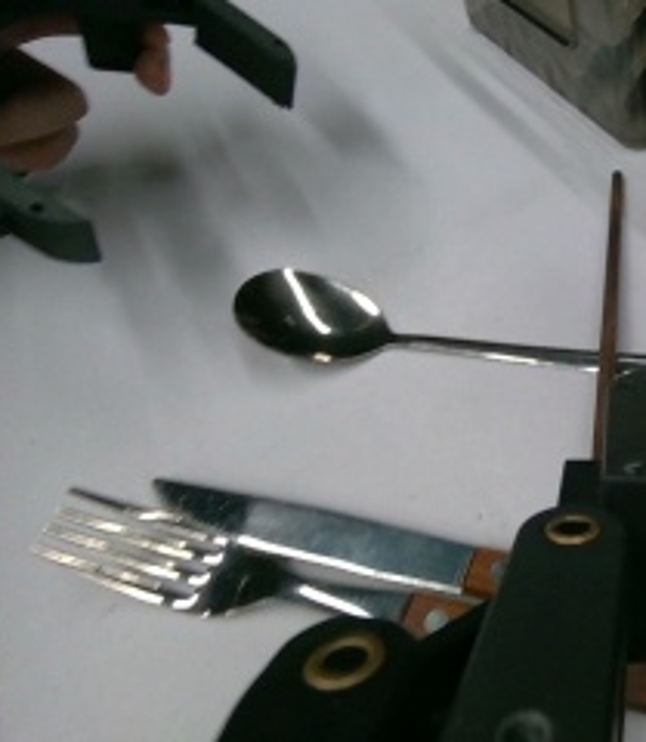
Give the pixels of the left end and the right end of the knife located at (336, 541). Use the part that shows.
(150, 492) and (498, 583)
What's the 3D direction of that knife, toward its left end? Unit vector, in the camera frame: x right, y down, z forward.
x=-0.79, y=-0.16, z=0.60
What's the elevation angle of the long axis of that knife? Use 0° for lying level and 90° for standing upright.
0 degrees
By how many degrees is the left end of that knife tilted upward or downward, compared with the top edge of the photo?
up by 15 degrees
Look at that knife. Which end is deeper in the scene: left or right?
left
